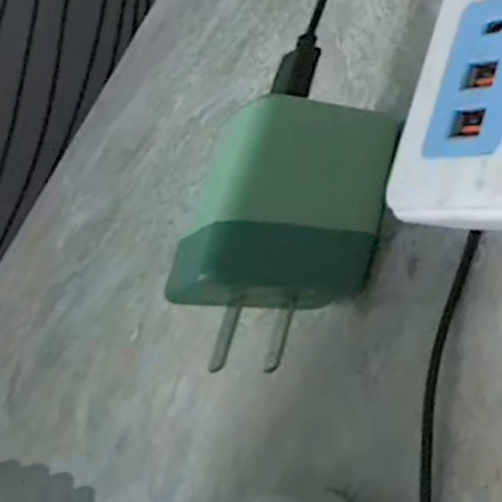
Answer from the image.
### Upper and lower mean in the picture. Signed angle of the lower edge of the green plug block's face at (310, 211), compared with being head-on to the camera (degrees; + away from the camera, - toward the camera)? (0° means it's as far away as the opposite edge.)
-10

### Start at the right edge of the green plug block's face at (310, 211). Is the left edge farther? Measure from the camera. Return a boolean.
False

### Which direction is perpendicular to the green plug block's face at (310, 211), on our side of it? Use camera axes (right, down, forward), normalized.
[0.36, -0.14, -0.92]

